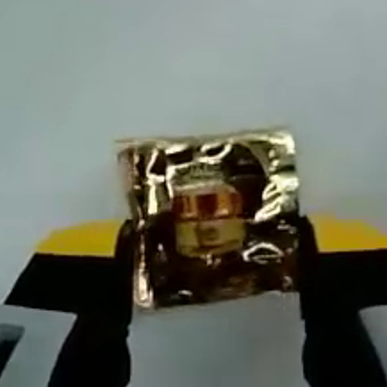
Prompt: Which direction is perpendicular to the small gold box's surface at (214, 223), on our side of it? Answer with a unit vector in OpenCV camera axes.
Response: [-0.02, 0.00, -1.00]

